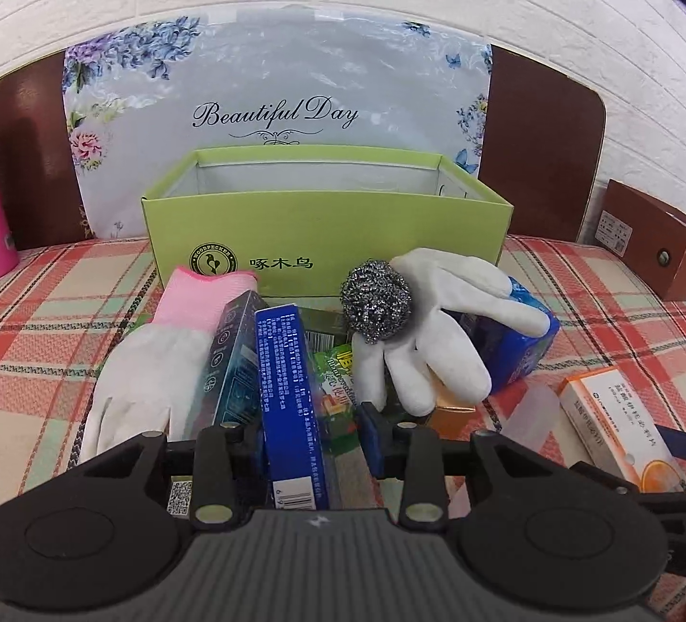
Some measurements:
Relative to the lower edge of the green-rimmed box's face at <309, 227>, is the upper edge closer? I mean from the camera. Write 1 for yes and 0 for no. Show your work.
Normal (right, down, forward): x=0.12, y=0.63, z=-0.77
Result: 1
